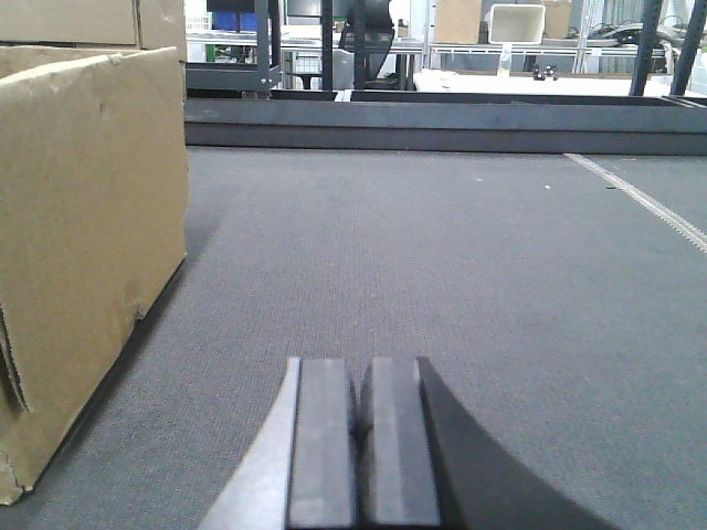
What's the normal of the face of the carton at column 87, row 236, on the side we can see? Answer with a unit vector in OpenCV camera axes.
[1.00, 0.07, 0.04]

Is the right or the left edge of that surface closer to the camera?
left

